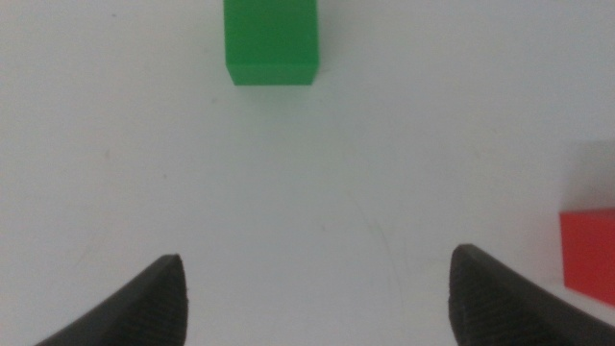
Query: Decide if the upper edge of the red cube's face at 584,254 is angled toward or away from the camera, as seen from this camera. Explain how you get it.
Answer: Normal (right, down, forward): x=-0.99, y=0.11, z=-0.06
Result: toward the camera
